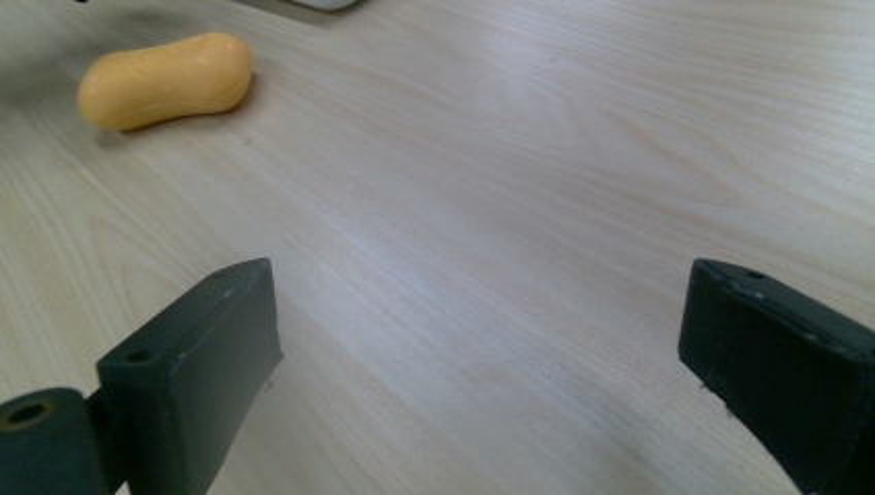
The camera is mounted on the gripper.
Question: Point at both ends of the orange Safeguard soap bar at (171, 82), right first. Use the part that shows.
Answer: (255, 64) and (74, 102)

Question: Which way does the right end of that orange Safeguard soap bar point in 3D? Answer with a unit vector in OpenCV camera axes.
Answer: (0.98, -0.20, -0.01)

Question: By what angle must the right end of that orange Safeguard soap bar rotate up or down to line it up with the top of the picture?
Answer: Turn it 12 deg down.

